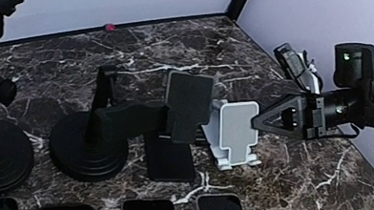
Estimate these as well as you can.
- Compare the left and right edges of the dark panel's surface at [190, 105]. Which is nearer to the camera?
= left
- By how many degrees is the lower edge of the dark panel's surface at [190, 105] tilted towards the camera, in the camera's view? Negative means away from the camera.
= -8
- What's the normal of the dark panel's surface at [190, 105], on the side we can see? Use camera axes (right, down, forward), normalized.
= (0.37, 0.13, -0.92)
